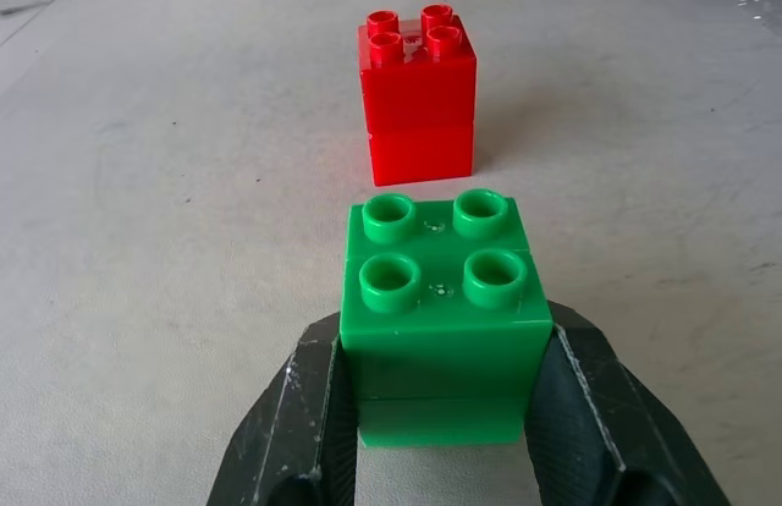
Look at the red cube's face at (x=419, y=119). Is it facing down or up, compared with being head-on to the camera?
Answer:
Down
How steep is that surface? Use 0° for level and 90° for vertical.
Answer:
84 degrees
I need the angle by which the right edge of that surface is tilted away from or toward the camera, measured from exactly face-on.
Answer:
5 degrees away from the camera
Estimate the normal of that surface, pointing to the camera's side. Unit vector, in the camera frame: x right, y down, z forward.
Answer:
x=0.03, y=0.64, z=-0.77
